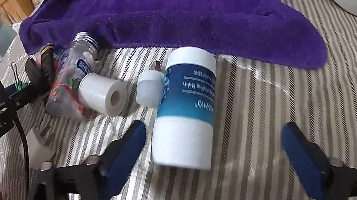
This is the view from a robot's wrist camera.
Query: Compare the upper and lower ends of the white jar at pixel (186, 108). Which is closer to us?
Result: lower
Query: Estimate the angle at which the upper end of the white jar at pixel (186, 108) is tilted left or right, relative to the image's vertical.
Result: 5 degrees right
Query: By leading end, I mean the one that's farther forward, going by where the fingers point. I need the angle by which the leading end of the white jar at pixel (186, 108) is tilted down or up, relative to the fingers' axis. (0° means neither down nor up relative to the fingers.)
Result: 45 degrees up
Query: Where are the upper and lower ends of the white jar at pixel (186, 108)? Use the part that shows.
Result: (193, 47) and (181, 168)
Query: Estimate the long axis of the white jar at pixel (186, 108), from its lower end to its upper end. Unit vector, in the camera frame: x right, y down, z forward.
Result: x=0.12, y=-0.93, z=0.36
